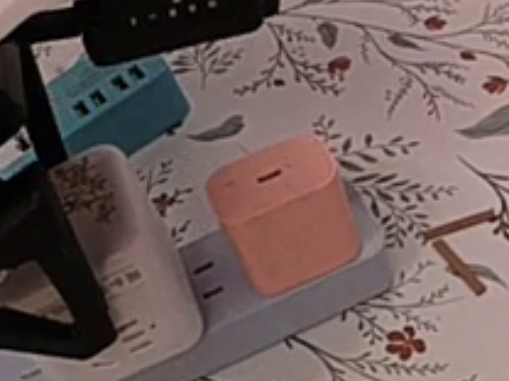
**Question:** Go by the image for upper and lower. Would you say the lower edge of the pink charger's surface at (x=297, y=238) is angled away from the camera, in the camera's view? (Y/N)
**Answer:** Y

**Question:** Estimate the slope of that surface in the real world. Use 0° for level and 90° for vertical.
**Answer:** 84 degrees.

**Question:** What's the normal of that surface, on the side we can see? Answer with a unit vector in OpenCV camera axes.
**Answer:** (0.28, 0.57, -0.77)

